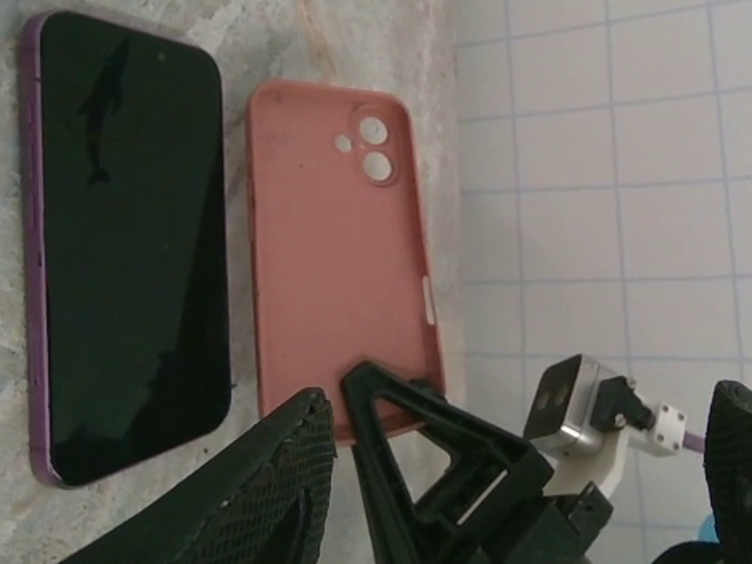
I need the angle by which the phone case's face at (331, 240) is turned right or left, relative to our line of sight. right by 19°
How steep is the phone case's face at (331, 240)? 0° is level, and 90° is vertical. 37°
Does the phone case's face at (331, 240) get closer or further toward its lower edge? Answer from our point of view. closer
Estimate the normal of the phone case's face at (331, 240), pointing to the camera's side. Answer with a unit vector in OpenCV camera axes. [0.38, -0.17, -0.91]
